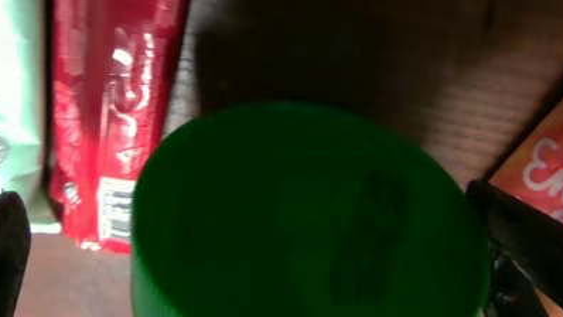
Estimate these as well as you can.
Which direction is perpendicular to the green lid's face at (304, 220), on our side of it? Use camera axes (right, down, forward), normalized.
(0.16, -0.68, -0.72)

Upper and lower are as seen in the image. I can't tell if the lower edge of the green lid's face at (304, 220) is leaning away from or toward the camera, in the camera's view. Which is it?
Toward.

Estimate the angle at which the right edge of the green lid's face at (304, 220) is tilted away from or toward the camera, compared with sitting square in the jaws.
Away by 5°.

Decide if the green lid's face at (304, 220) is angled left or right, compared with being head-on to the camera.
Right.

